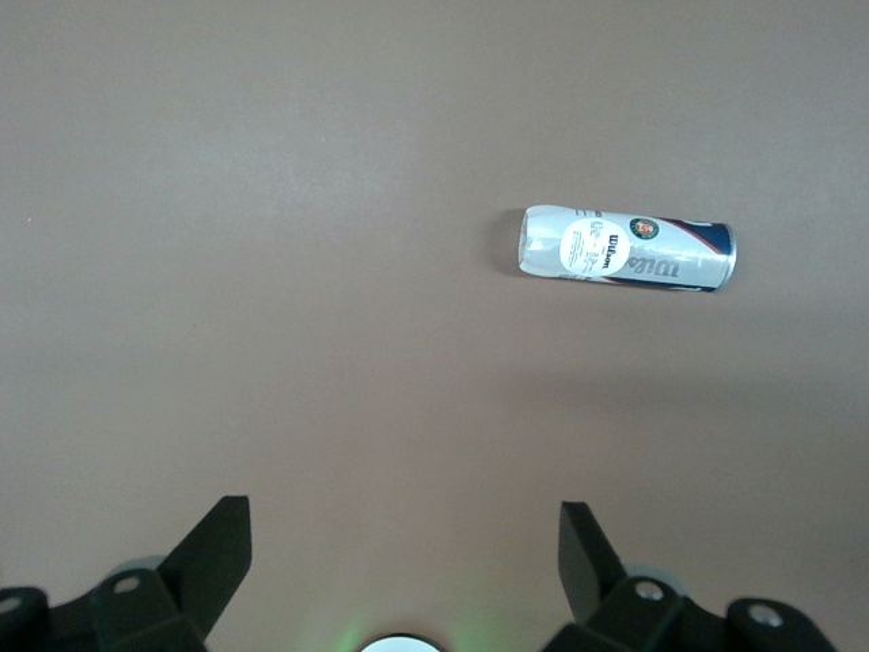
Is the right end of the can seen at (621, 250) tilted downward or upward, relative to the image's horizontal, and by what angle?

7° downward.

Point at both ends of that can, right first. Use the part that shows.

(734, 264) and (520, 237)

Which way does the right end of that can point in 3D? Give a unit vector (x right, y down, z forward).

x=0.99, y=0.12, z=0.00

